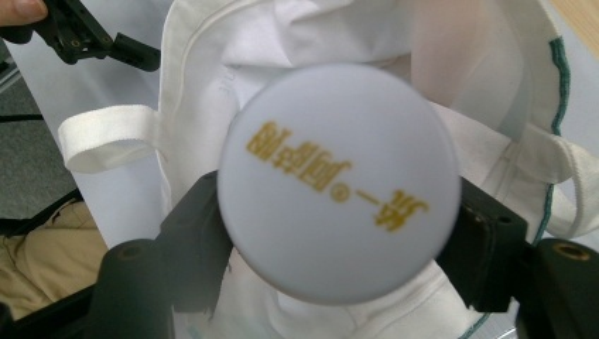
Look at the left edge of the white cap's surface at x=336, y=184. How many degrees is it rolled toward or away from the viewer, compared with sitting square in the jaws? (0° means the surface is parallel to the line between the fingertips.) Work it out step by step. Normal (right, down, forward): x=-0.05, y=-0.14, z=-0.99
Line between the fingertips: x=1.00, y=0.01, z=0.01
Result: 3° away
